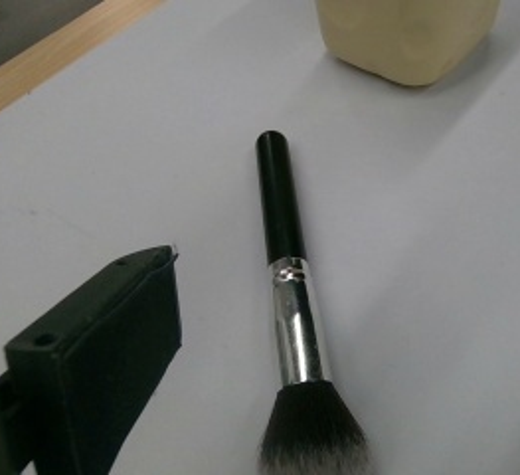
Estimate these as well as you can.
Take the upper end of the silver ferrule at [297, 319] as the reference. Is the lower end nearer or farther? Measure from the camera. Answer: nearer
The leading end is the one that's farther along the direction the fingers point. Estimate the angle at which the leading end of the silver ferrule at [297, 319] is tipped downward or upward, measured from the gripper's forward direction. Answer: 37° upward
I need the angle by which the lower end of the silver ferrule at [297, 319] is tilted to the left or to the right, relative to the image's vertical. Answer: 6° to the right
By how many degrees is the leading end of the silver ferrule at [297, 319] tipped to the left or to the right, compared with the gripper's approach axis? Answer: 10° to the left
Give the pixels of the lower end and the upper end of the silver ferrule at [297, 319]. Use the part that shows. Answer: [304, 382] and [290, 258]
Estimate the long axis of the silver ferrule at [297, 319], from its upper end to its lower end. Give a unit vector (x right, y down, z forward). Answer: [0.05, 0.80, -0.59]
